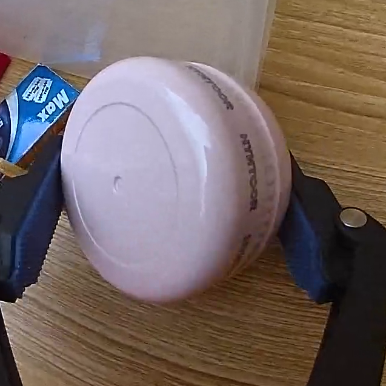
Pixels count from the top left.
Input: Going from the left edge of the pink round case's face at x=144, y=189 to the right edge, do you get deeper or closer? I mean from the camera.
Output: closer
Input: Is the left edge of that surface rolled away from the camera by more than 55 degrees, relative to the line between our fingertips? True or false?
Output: false
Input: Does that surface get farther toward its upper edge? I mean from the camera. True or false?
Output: false
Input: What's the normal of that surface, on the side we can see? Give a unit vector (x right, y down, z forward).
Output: x=-0.56, y=0.17, z=-0.81
